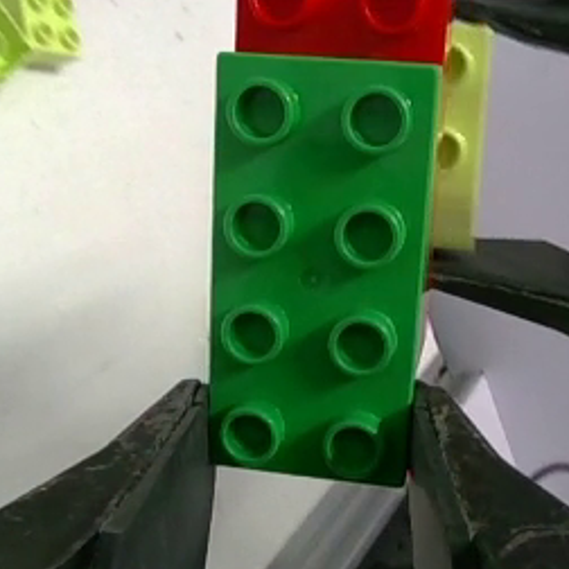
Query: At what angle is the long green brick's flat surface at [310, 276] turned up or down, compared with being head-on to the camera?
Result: Down by 11°
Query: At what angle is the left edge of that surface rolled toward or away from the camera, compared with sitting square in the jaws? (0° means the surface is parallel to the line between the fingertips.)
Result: Away by 7°
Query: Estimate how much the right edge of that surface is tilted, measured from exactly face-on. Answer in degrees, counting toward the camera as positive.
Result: 10
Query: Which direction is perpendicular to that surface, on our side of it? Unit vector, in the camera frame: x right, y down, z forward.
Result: x=-0.20, y=0.19, z=-0.96
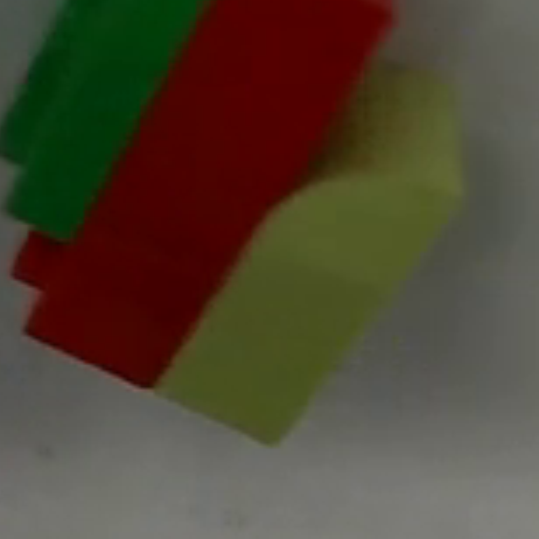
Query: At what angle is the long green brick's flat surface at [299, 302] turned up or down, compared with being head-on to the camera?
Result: Down by 34°
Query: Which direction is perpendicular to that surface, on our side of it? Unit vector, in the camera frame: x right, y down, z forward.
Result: x=-0.06, y=0.54, z=-0.84
